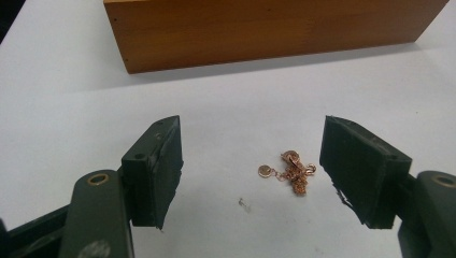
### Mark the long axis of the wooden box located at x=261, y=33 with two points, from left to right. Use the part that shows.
x=113, y=42 and x=441, y=23

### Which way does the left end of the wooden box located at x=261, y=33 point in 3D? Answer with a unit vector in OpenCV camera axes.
[-0.96, 0.15, -0.24]

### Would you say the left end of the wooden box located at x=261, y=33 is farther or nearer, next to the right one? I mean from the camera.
Nearer.

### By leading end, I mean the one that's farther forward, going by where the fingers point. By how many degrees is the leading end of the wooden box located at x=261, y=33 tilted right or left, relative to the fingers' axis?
Right by 74 degrees.

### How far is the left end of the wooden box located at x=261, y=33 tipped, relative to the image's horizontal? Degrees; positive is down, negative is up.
3

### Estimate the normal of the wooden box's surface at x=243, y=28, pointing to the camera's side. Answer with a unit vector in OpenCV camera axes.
[0.26, 0.80, -0.54]

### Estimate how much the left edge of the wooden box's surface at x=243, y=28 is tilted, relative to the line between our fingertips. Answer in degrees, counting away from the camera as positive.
-15

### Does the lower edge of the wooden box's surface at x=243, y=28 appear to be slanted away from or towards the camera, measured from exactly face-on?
Away.

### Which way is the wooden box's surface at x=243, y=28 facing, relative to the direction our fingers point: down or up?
Down.

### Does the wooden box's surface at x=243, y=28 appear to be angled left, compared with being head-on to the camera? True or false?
False.

